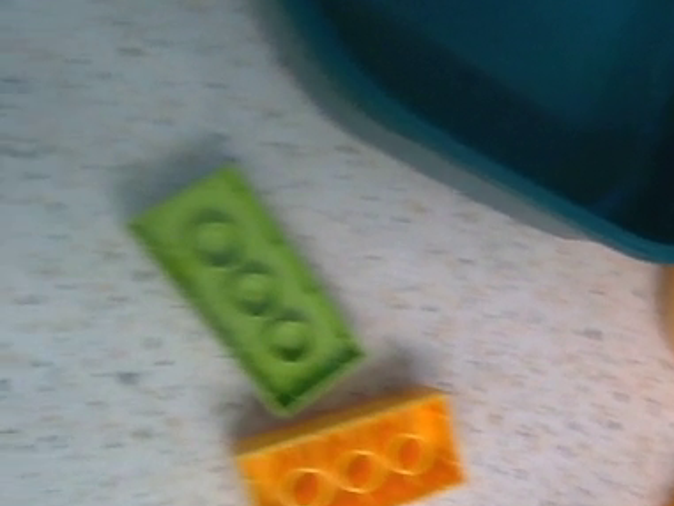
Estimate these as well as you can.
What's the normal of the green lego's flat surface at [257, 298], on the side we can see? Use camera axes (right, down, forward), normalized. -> [0.25, -0.05, -0.97]
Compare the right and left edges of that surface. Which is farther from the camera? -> The right edge.
